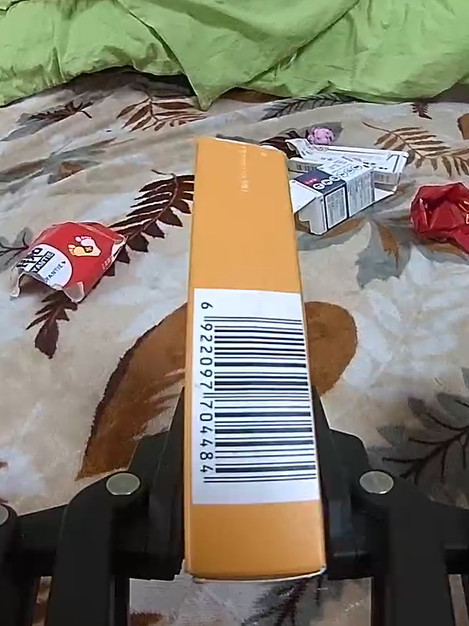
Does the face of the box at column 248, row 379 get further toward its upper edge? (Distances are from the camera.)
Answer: Yes
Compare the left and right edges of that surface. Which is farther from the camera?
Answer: Right
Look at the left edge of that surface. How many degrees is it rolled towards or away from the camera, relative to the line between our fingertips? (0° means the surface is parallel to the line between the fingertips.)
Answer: 8° towards
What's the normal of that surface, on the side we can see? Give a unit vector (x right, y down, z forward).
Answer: x=0.13, y=-0.44, z=-0.89
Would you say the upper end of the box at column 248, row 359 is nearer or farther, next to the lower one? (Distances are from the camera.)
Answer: Farther
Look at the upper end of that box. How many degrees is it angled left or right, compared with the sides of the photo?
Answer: 2° left
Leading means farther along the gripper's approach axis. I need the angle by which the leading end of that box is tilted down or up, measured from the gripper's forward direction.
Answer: 45° up
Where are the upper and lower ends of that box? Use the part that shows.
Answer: column 240, row 137 and column 256, row 580
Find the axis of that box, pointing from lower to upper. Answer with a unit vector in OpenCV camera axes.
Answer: x=-0.02, y=-0.90, z=0.44
